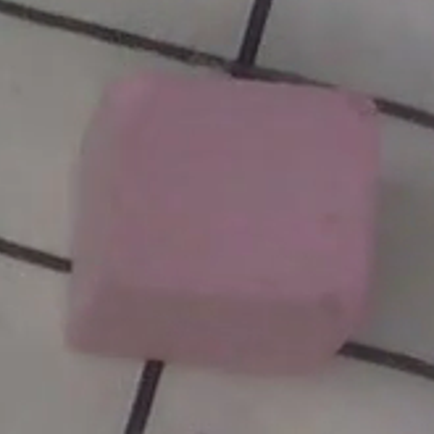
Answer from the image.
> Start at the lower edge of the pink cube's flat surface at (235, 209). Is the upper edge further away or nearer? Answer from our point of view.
further away
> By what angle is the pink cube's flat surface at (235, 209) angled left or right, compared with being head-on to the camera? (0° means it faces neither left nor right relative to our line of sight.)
right by 10°
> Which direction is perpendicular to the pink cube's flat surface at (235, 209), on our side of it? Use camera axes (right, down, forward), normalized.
(0.16, -0.32, -0.93)
